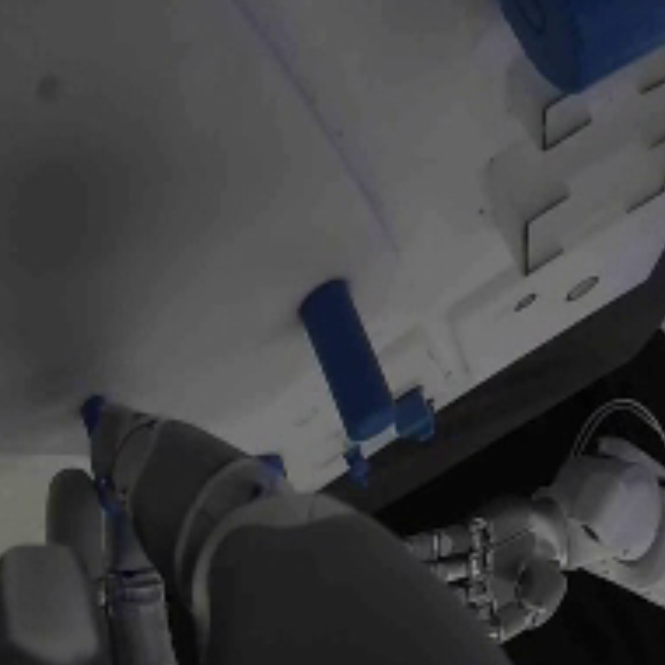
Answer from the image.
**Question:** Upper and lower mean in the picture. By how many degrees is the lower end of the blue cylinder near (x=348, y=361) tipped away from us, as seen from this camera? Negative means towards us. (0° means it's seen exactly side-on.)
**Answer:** -19

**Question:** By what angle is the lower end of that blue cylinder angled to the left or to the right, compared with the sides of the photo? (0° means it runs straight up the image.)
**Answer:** right by 22°

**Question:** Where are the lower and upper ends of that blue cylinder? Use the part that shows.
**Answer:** (x=377, y=432) and (x=318, y=289)

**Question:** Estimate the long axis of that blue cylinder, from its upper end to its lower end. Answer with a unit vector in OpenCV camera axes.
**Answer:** (0.43, 0.82, -0.38)

